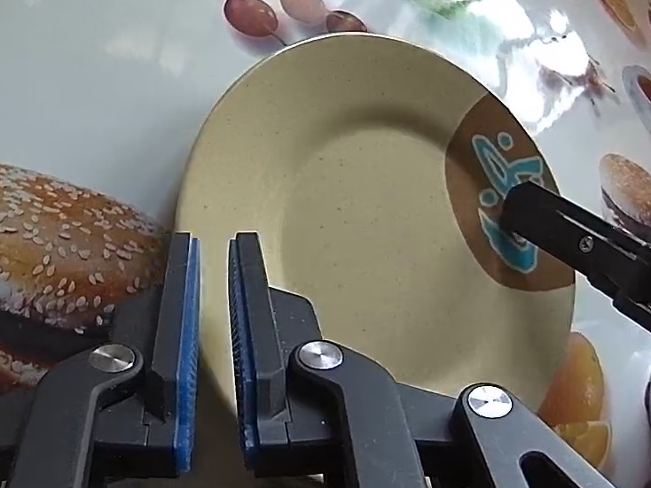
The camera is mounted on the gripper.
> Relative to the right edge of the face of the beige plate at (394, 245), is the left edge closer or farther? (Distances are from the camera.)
Closer
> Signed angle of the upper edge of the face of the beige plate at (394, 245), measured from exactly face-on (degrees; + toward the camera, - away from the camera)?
-9
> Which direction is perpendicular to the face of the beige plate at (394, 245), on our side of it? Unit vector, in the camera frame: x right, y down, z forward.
[0.50, -0.12, -0.86]
